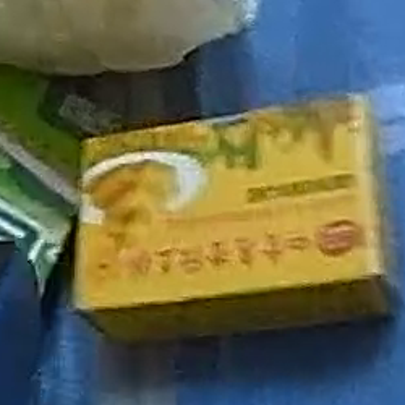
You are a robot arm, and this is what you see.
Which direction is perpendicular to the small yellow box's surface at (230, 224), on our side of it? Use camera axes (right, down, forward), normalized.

x=-0.31, y=-0.37, z=-0.87

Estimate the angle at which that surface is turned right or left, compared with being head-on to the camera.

18° left

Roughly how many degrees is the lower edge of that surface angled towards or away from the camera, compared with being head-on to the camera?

22° towards

